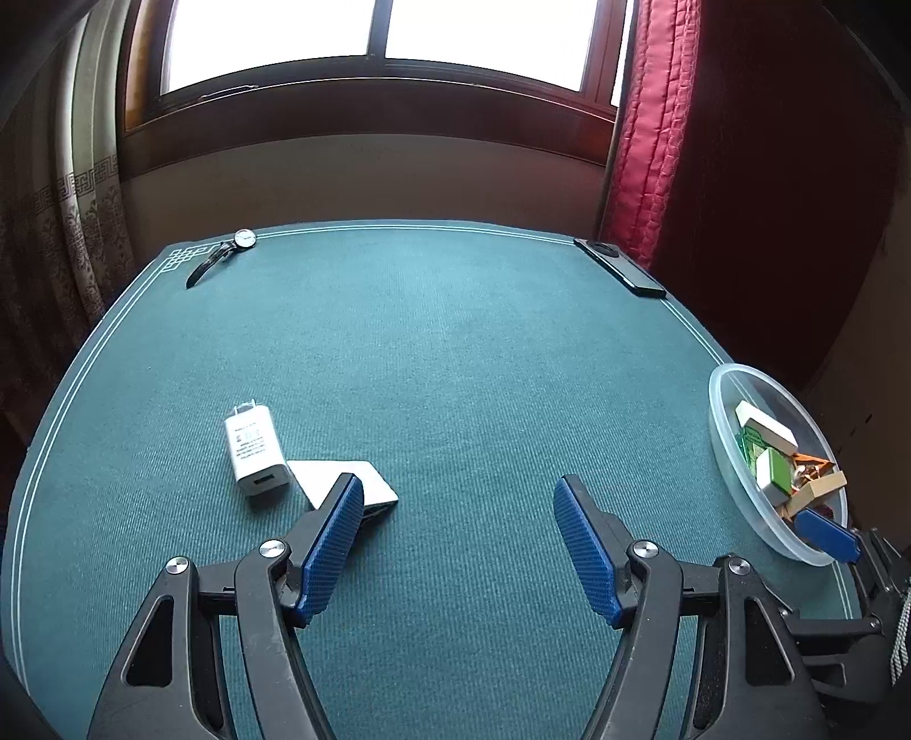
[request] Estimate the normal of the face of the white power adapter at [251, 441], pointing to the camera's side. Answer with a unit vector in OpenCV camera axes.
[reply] [0.13, -0.70, -0.71]
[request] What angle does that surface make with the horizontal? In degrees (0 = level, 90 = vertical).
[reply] 3 degrees
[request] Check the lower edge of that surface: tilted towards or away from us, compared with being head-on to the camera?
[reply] towards
